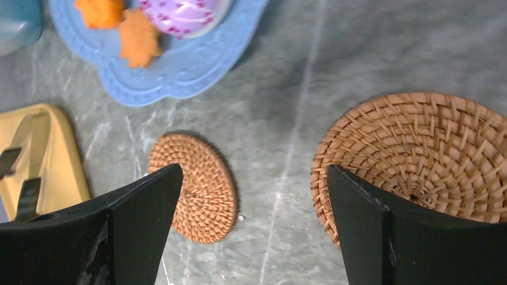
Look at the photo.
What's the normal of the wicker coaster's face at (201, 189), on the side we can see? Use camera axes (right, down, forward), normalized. (-0.54, 0.23, -0.81)
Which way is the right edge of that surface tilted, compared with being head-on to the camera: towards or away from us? Towards
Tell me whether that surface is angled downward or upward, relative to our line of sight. Down
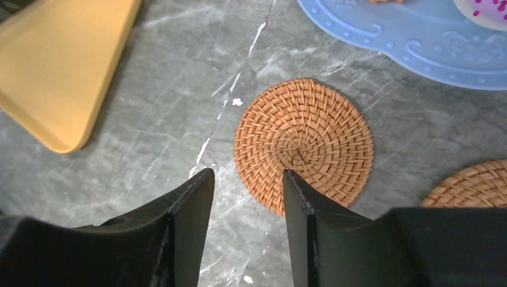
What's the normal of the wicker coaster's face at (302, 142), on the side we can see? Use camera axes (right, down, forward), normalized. (-0.33, 0.07, -0.94)
